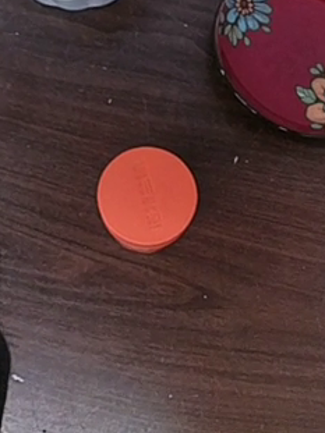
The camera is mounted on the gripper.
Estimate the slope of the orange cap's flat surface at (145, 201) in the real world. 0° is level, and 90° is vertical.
0 deg.
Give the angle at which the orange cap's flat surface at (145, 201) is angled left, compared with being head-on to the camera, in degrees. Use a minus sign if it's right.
-1
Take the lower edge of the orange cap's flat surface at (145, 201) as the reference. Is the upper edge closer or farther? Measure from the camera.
Farther.
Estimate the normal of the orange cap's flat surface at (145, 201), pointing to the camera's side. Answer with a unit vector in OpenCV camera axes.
(0.06, -0.11, -0.99)
